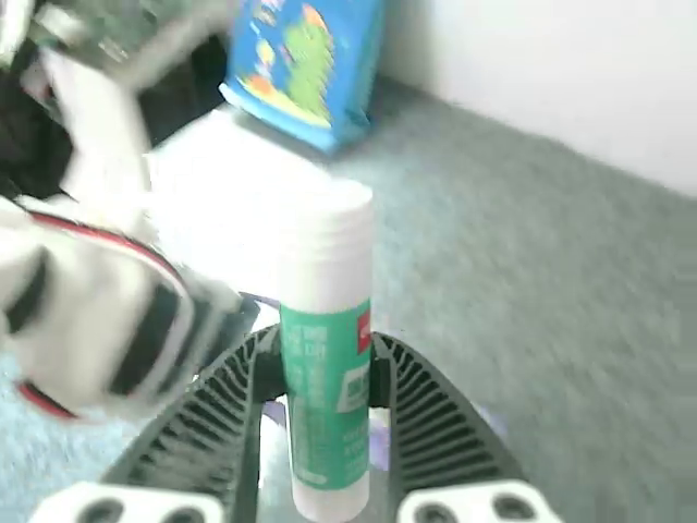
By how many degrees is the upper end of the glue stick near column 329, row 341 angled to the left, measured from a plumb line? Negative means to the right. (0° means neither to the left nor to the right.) -19
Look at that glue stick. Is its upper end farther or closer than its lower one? Closer.
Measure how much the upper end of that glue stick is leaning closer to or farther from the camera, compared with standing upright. Farther by 20°.
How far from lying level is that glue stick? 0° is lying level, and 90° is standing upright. 63°.
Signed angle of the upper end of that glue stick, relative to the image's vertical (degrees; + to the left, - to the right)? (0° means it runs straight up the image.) 1
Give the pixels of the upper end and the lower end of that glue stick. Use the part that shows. column 325, row 179 and column 332, row 522
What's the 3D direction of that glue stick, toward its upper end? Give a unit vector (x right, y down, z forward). x=0.00, y=-0.91, z=-0.42
